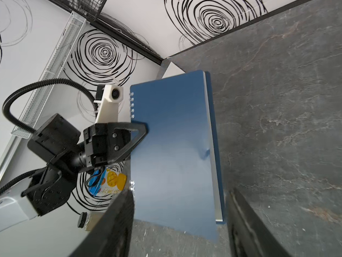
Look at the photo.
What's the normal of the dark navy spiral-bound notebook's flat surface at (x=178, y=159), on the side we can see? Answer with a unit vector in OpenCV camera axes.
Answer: x=-0.52, y=0.05, z=-0.86
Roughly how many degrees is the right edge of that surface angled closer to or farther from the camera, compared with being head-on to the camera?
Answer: closer to the camera by 29 degrees
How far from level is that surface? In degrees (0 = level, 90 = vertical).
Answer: 34 degrees
